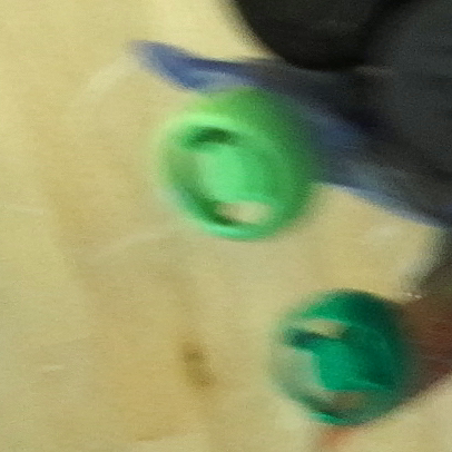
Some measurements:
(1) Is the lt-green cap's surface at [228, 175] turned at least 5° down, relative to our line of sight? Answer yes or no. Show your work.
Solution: Normal (right, down, forward): [-0.42, 0.27, -0.87]
Result: Yes
